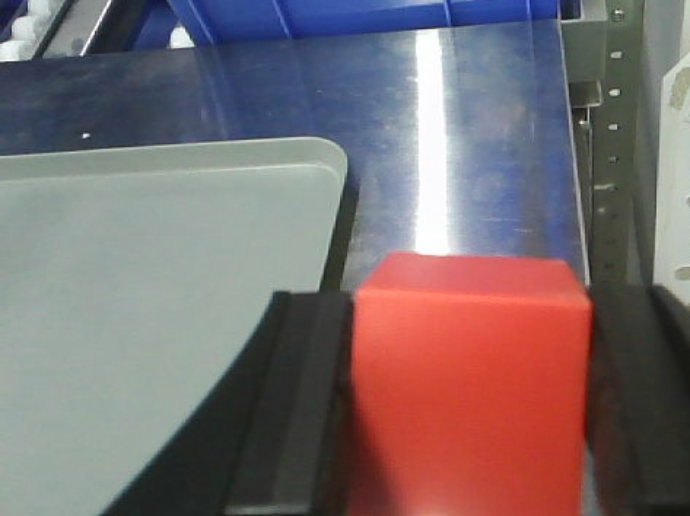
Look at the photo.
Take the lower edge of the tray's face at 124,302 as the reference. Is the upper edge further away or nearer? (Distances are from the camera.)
Further away.
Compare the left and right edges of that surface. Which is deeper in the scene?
The left edge.
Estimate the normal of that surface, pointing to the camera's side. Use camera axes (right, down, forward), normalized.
(-0.27, -0.61, -0.74)
